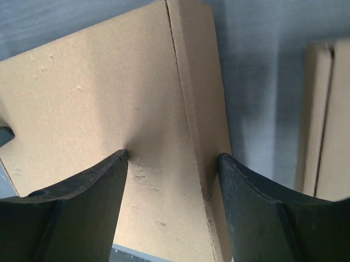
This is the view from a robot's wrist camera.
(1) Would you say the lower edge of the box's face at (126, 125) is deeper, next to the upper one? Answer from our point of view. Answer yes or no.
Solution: Yes.
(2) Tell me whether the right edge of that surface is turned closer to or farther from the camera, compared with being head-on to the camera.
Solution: Closer.
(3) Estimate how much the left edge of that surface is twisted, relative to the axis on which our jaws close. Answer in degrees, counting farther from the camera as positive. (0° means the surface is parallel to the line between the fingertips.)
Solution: 26
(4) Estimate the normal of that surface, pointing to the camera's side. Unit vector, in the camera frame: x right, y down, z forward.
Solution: (-0.44, 0.34, -0.83)
